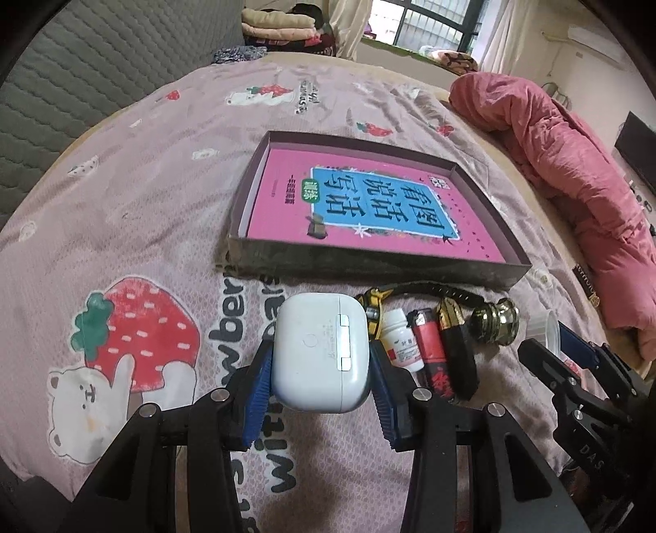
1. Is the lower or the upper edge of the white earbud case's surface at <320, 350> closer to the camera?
lower
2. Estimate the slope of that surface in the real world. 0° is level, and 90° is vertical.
11°
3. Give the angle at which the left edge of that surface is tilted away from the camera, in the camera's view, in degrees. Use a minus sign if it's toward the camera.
1
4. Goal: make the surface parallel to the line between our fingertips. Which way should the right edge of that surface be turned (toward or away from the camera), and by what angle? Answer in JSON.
{"turn": "away", "degrees": 1}
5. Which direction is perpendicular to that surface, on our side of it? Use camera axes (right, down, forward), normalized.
x=0.01, y=-0.59, z=-0.81
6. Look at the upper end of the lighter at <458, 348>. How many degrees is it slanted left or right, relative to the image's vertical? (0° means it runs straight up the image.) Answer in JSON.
{"direction": "left", "degrees": 11}
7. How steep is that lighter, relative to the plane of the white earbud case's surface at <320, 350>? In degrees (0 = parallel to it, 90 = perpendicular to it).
10°
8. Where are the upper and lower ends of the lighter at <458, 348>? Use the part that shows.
<446, 297> and <467, 399>
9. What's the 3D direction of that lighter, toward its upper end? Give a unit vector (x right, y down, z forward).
x=-0.12, y=-0.89, z=0.43
